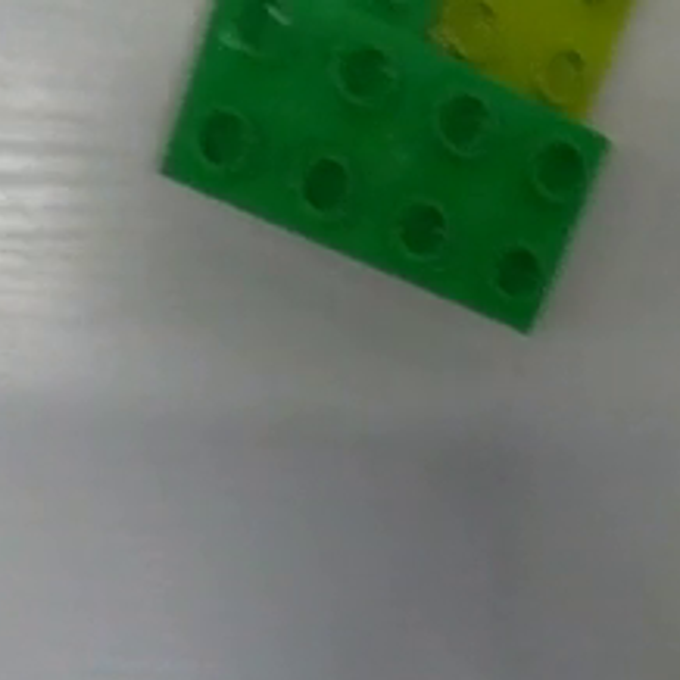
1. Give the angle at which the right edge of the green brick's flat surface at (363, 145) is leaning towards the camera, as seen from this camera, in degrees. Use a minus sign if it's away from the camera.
-10
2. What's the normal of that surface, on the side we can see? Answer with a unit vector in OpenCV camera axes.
[0.16, 0.07, -0.98]
